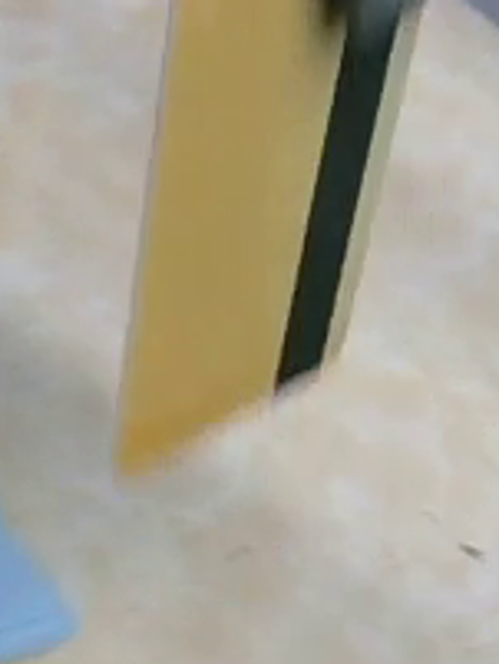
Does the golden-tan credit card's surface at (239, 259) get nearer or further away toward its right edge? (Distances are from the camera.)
further away
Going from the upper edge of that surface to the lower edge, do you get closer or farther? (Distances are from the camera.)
farther
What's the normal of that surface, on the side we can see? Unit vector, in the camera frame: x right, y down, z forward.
x=0.76, y=0.37, z=-0.54
